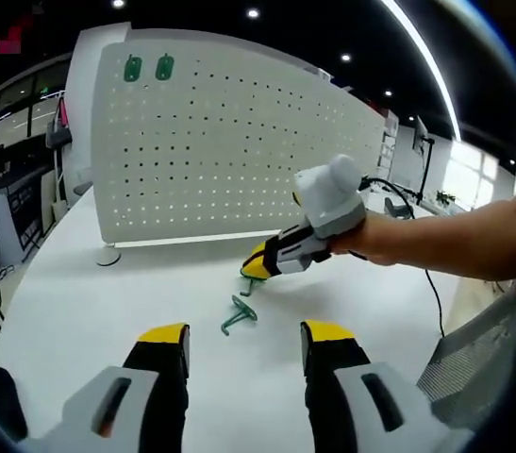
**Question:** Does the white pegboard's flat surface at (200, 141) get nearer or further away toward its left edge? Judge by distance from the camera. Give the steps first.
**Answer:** Normal (right, down, forward): (0.44, 0.45, -0.78)
Result: Nearer.

